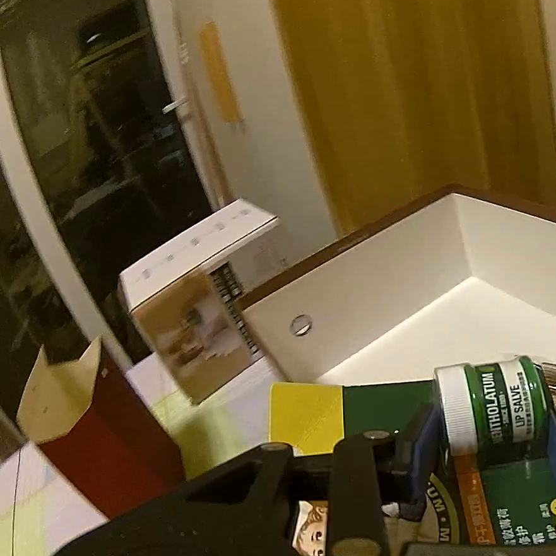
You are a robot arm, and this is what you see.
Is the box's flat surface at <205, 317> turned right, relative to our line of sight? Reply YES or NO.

YES

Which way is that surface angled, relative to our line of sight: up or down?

Down.

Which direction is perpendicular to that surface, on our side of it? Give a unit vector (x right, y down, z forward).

x=0.39, y=0.26, z=-0.88

